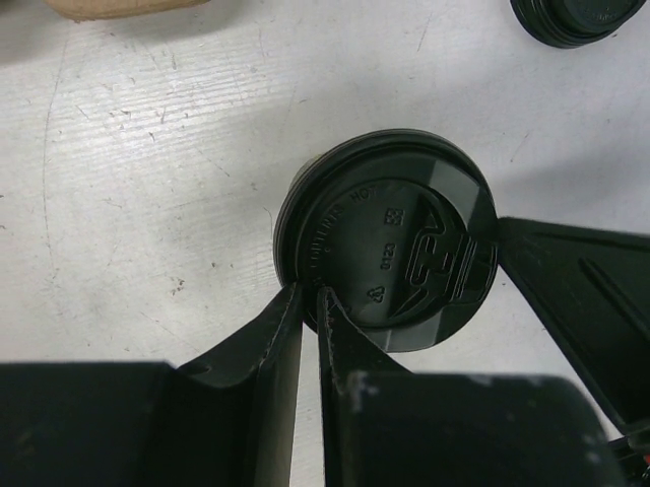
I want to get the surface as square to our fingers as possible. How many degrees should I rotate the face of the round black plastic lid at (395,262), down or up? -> turn it down by 35 degrees
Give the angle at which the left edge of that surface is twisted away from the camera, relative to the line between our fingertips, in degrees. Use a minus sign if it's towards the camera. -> -7
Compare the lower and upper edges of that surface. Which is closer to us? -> upper
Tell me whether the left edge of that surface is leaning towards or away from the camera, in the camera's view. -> towards
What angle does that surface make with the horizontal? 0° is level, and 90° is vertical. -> 5 degrees
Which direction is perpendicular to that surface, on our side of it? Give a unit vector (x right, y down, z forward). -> [0.10, 0.26, -0.96]
